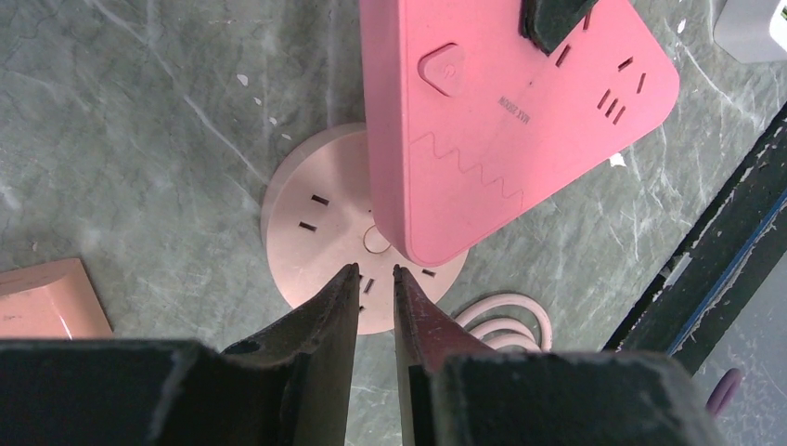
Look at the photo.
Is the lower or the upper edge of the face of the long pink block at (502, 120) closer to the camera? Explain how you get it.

Normal (right, down, forward): [0.42, 0.38, -0.82]
Result: upper

